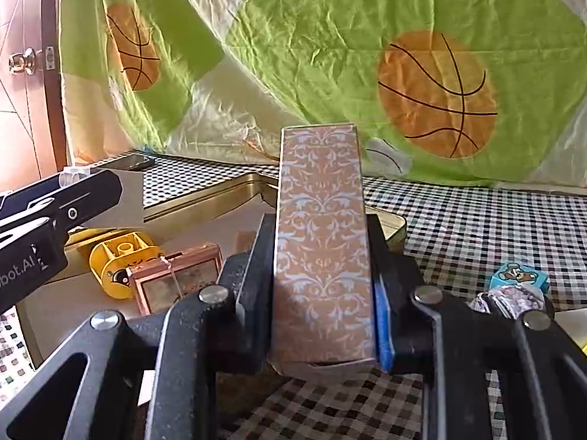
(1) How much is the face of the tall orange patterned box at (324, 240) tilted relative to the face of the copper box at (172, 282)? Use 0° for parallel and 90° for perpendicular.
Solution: 62 degrees
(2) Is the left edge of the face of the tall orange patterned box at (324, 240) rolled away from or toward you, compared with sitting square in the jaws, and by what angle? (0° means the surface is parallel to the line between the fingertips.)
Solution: 5 degrees away
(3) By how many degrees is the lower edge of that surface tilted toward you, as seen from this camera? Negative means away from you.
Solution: 26
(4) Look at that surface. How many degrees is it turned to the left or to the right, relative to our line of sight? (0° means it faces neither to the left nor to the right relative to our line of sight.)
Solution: 4 degrees left
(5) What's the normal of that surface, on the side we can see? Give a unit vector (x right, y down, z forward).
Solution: x=-0.13, y=-0.49, z=-0.86
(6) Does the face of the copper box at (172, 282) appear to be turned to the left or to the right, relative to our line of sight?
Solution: right
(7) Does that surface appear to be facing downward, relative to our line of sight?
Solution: yes
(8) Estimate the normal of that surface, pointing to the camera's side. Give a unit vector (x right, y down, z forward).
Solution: x=0.61, y=0.23, z=-0.76
